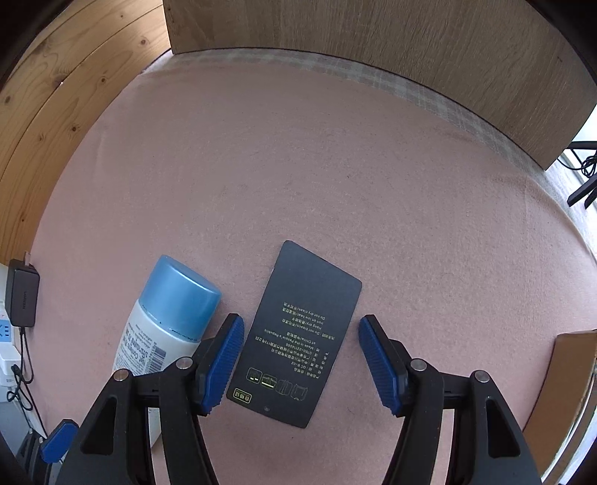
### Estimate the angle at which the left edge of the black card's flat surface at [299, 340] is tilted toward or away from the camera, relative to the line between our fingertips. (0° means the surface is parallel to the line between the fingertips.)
0 degrees

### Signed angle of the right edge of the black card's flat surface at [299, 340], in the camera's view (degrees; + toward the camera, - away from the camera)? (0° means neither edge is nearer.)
0

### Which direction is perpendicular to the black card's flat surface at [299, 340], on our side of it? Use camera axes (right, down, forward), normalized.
x=0.00, y=-0.28, z=-0.96

